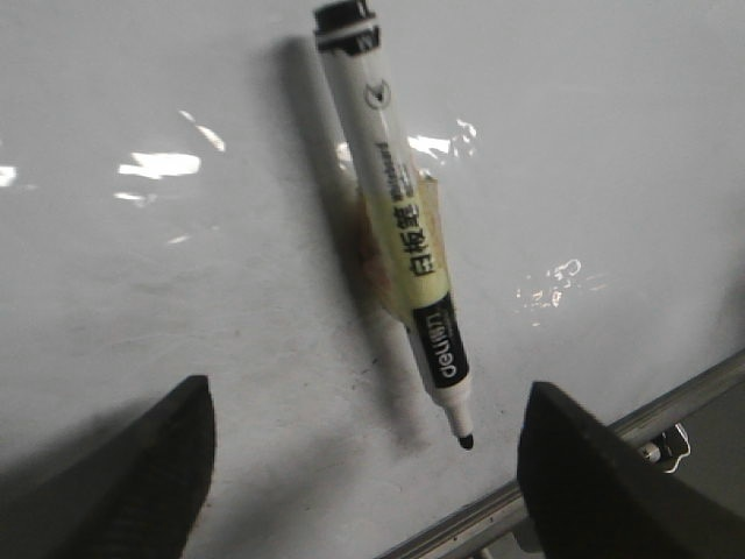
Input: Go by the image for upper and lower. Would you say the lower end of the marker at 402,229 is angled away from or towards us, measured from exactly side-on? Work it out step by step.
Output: Ends: lower 469,448; upper 333,2
Axis, upper to lower (right, down, forward): (0.29, 0.86, 0.41)
Result: away from us
